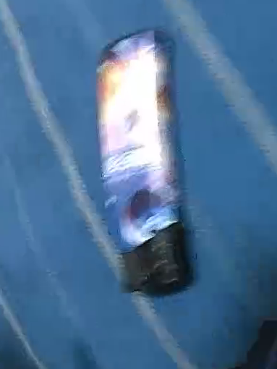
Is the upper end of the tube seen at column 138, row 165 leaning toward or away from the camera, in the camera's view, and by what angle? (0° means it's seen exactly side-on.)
Away from the camera by 5 deg.
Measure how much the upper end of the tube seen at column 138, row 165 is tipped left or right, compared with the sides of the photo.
Left by 6 deg.
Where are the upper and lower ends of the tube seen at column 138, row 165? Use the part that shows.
column 131, row 33 and column 159, row 295
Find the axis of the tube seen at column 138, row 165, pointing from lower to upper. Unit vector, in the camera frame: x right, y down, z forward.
[-0.13, -0.99, 0.04]
